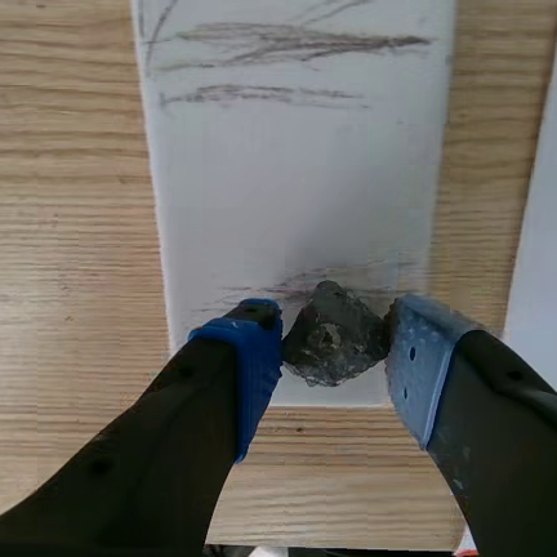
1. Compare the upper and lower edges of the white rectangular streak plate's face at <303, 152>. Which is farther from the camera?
lower
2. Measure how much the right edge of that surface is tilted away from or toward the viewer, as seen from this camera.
toward by 1 degree
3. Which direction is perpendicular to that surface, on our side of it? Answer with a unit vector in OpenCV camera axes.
x=-0.06, y=0.37, z=-0.93
